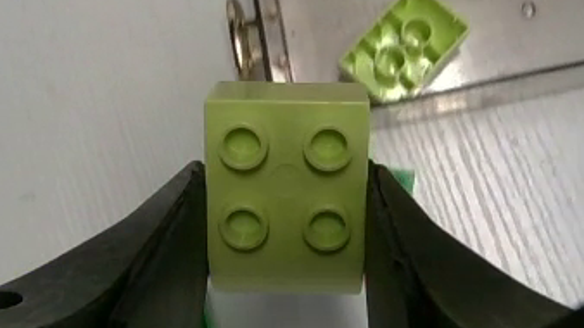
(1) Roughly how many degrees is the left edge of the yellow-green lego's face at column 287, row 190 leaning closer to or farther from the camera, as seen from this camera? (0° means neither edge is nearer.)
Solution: 4° farther
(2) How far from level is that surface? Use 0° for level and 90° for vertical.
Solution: 22°
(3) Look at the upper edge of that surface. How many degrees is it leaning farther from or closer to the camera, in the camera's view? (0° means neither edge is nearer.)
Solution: 18° closer
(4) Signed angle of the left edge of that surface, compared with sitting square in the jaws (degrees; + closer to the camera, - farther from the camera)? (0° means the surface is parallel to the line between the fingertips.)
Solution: -1
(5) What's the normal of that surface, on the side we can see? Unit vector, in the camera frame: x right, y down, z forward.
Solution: [-0.06, 0.28, -0.96]
